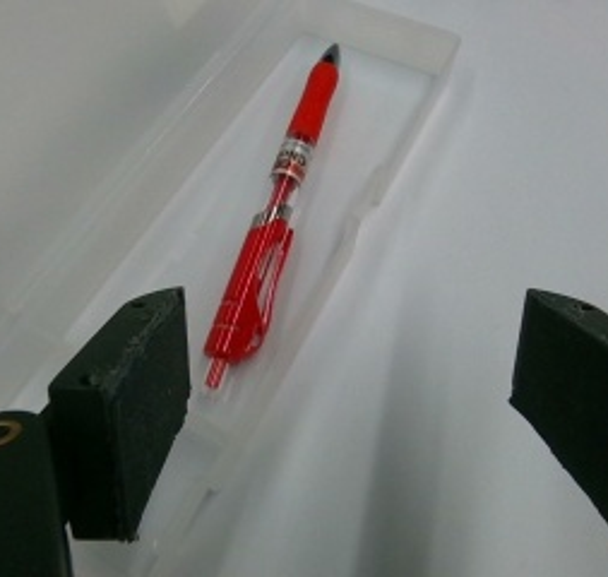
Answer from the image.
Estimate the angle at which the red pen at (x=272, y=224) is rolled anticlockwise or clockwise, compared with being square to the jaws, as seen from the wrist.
19 degrees clockwise
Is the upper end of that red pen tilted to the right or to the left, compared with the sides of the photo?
Right
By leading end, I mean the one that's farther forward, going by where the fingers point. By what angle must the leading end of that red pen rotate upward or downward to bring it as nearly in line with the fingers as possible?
Turn it 45 degrees down
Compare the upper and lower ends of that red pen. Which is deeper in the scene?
Upper
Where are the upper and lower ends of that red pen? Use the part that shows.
(x=329, y=48) and (x=218, y=390)
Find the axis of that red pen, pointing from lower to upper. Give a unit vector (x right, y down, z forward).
(0.24, -0.87, 0.43)
